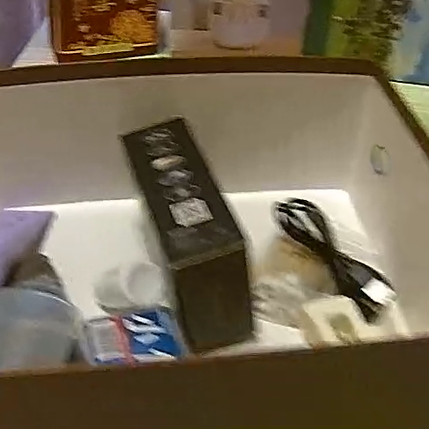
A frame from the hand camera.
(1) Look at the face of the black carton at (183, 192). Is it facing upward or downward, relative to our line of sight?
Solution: upward
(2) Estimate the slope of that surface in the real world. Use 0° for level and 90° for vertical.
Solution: 8 degrees
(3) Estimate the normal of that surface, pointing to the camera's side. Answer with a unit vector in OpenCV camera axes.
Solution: (-0.08, -0.73, -0.68)
